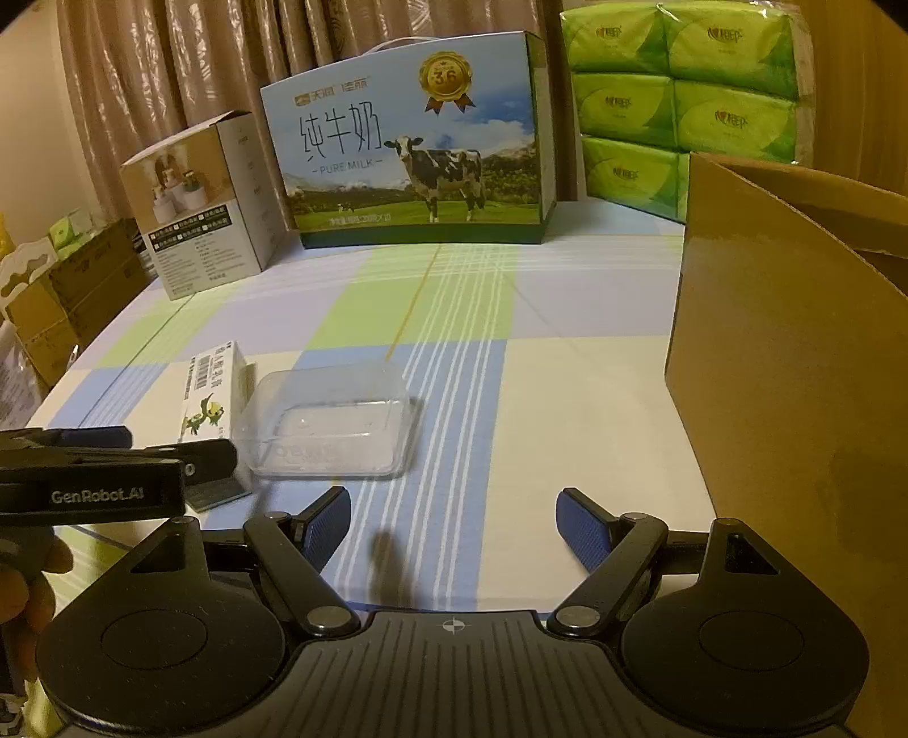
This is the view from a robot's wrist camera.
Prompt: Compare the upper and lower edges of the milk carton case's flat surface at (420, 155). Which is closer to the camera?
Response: The upper edge

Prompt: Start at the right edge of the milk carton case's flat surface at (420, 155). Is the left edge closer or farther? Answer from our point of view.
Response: Farther

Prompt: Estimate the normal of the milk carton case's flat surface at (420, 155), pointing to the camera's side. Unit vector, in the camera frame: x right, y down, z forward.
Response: [-0.29, 0.62, -0.72]

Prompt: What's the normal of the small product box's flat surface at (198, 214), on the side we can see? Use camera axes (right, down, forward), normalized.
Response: [0.12, 0.61, -0.78]

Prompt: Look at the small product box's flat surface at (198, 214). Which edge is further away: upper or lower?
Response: The lower edge

